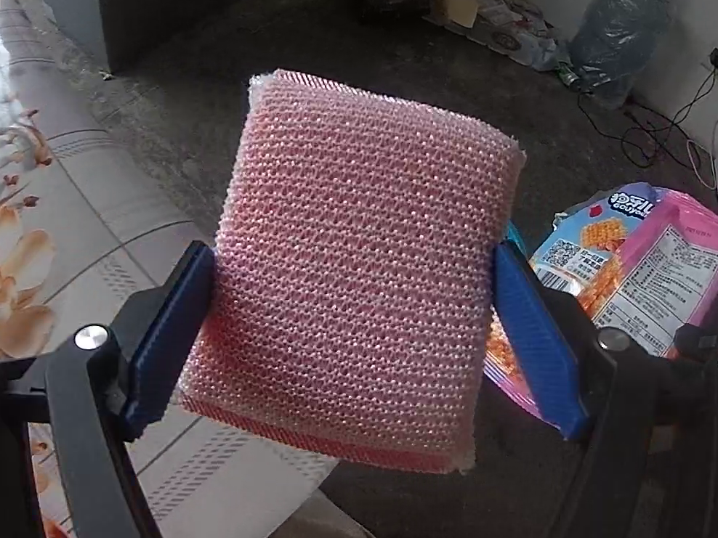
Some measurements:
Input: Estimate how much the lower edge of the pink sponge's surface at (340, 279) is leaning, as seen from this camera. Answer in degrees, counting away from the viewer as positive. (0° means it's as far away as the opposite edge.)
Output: 0
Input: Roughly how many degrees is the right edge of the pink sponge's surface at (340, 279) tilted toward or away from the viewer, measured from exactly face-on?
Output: 4 degrees toward.
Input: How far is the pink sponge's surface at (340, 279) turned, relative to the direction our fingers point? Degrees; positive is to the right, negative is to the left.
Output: -5
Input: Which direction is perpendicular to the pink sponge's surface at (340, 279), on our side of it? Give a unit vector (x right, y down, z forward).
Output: x=-0.03, y=-0.02, z=-1.00
